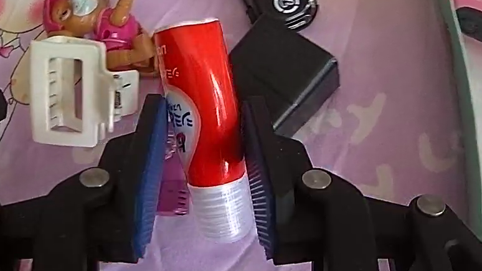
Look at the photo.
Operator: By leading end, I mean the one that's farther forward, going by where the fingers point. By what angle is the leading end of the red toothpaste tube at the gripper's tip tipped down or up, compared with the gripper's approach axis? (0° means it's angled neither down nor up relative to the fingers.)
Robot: Up by 66°.
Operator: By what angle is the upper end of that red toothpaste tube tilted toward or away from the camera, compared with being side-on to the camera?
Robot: Toward by 11°.
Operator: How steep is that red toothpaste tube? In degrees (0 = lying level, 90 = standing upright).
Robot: 33°.
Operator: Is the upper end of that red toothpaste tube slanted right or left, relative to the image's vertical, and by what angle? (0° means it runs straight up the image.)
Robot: Left by 10°.
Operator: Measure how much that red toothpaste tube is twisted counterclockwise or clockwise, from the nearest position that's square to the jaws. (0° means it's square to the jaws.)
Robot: Counterclockwise by 11°.
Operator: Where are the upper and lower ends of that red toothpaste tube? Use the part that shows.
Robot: 187,22 and 228,241
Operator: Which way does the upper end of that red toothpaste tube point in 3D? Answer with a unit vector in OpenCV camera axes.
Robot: x=-0.17, y=-0.96, z=-0.20
